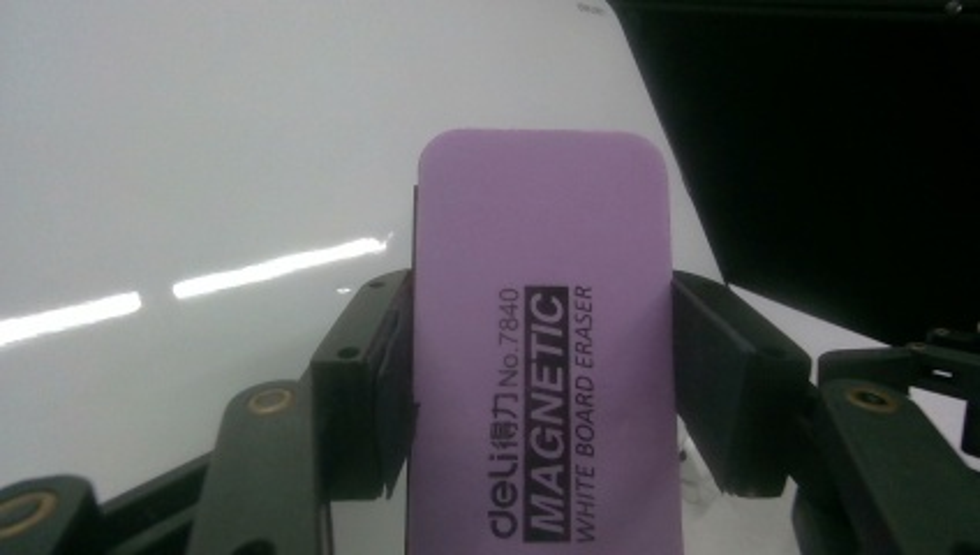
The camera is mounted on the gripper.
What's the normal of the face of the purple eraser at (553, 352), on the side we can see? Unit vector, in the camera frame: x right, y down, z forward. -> (0.02, -0.14, -0.99)
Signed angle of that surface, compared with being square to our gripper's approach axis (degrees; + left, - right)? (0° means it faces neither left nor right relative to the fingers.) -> -1
